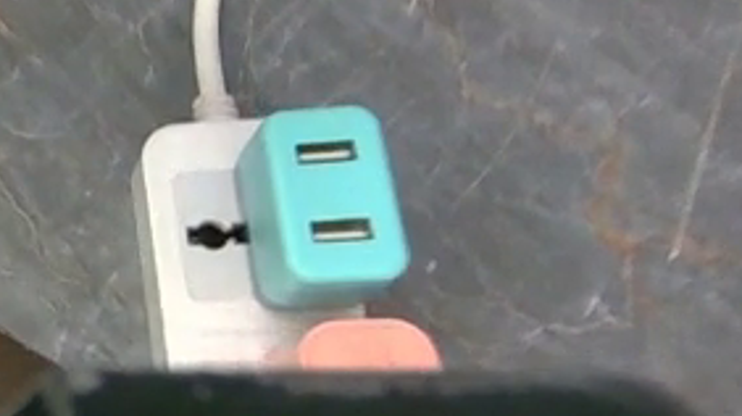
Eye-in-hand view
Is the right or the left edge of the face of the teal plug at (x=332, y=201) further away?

The right edge

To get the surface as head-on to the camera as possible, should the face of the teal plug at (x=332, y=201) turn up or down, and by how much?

Turn it down by 13 deg

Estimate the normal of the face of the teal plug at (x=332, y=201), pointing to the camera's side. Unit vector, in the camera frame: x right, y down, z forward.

[0.20, -0.22, -0.95]

